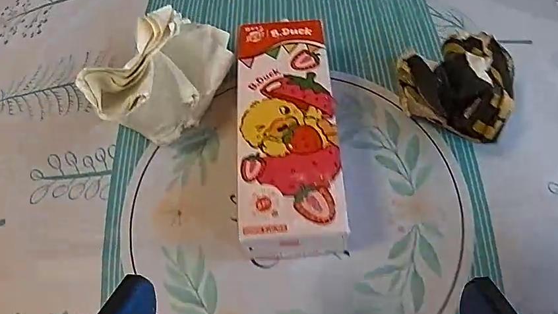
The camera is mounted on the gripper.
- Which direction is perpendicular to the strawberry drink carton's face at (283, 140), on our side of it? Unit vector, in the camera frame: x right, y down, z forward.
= x=-0.06, y=-0.47, z=-0.88
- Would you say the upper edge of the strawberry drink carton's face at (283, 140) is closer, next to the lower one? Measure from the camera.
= No.
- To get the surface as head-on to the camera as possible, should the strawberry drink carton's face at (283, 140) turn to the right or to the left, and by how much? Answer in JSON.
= {"turn": "right", "degrees": 3}
